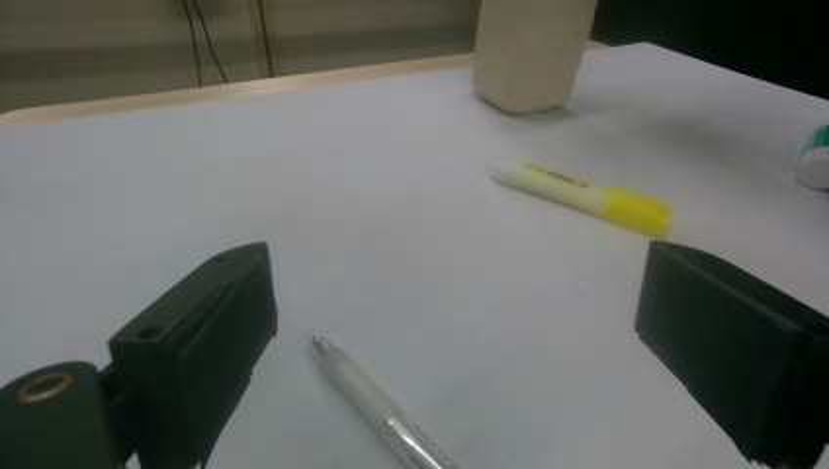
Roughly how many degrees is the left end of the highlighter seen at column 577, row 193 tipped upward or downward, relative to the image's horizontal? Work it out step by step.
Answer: Ends: left column 493, row 166; right column 670, row 222
Result: up by 18 degrees
